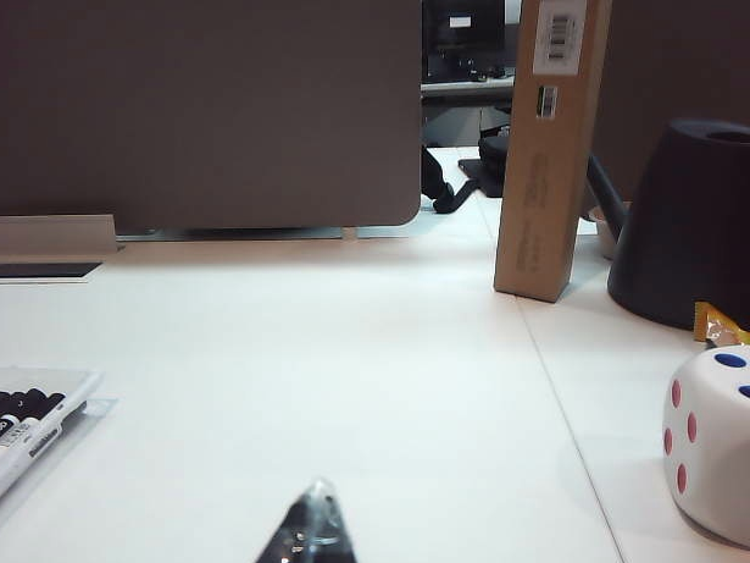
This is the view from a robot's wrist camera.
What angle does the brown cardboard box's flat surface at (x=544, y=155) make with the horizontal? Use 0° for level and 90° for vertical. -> 89°
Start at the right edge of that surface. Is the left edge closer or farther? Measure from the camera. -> farther
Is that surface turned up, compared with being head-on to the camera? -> nope
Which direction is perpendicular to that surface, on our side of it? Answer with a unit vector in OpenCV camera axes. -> [-0.52, 0.33, -0.79]
